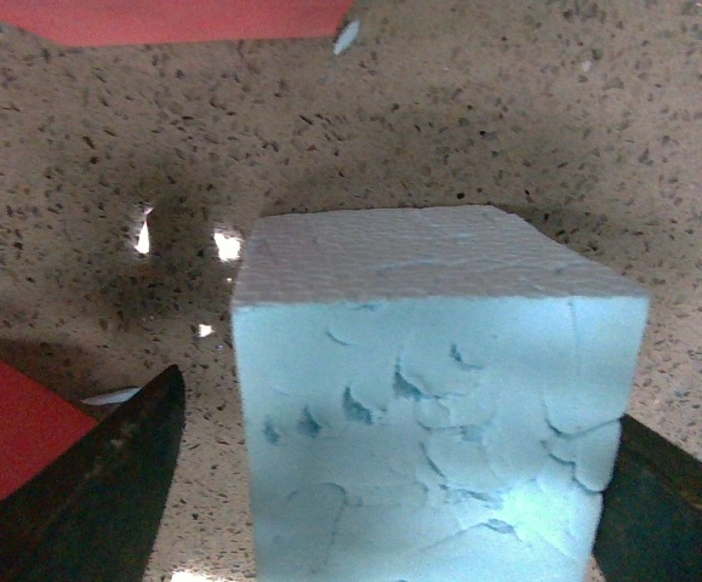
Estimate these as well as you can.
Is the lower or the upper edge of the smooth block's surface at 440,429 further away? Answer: the lower edge
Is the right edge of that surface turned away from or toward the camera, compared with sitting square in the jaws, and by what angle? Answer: 4 degrees away from the camera
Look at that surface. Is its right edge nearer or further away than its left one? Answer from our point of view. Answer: further away
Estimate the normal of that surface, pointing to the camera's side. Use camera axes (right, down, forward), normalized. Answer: x=0.15, y=0.29, z=-0.94
